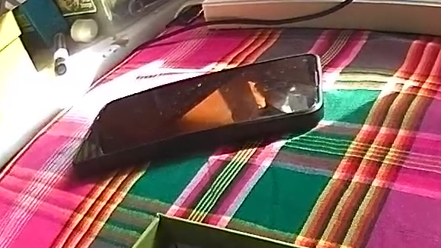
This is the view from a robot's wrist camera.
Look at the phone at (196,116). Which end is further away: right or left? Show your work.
Ends: right (324,90); left (70,150)
Axis, left to right (right, down, forward): x=0.95, y=-0.19, z=-0.26
Result: the left end

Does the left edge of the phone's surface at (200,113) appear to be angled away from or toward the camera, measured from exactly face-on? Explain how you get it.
Normal (right, down, forward): x=-0.31, y=-0.80, z=-0.52
Result: away from the camera

